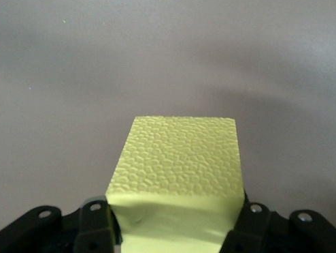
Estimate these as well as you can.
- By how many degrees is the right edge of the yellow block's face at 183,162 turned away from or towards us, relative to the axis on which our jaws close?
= 1 degree away
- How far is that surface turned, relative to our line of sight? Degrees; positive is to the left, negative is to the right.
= 2
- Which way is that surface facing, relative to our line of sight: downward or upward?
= up
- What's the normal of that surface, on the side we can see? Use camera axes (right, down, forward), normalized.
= (-0.06, -0.80, -0.60)
